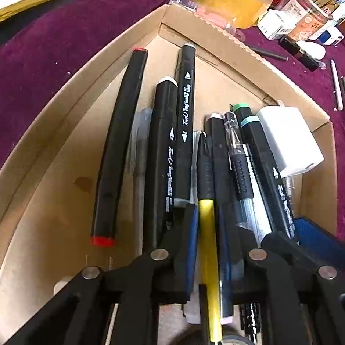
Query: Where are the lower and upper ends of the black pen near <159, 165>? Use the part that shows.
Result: <156, 253> and <168, 76>
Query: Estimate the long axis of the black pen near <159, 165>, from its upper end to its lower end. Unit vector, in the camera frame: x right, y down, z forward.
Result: x=-0.04, y=0.94, z=-0.33
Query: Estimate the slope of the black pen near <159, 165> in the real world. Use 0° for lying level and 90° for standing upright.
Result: 1°
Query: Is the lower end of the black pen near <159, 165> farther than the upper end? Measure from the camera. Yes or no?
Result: no
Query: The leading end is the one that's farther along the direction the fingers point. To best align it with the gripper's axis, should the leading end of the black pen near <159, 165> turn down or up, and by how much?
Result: turn it down by 50°
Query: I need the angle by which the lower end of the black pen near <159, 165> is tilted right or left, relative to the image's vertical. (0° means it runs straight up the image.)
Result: left by 4°
